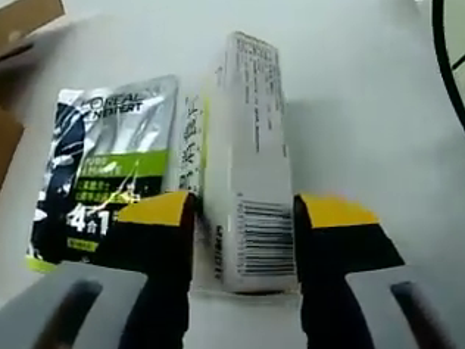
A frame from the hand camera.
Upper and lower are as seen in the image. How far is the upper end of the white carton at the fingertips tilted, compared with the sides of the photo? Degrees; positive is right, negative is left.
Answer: -1
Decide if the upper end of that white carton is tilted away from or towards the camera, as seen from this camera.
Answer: away
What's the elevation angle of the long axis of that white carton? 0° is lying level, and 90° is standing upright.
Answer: 2 degrees
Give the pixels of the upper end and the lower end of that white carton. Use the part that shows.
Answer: (246, 32) and (252, 293)
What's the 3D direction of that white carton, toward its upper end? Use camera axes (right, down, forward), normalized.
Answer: [0.01, -0.93, 0.38]
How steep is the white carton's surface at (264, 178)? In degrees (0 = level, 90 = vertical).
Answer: 41 degrees
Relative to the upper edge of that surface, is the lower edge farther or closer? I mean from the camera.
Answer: closer
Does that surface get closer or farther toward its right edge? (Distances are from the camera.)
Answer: farther
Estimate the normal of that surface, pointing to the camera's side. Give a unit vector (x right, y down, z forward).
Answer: [0.37, -0.34, -0.86]
